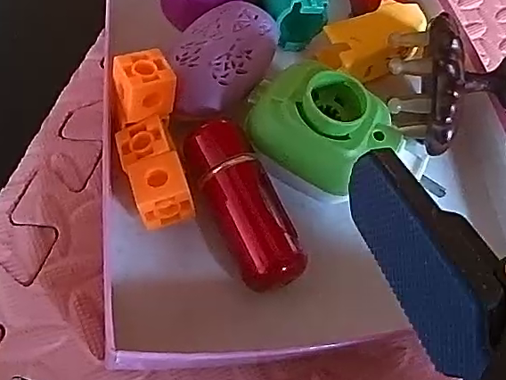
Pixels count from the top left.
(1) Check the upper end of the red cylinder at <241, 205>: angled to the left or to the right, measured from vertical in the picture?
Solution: Left
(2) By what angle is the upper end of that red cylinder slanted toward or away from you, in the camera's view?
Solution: 16° away
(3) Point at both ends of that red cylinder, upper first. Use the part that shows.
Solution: <198, 123> and <283, 286>
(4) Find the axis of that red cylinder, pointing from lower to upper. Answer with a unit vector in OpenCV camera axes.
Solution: [-0.46, -0.84, 0.28]
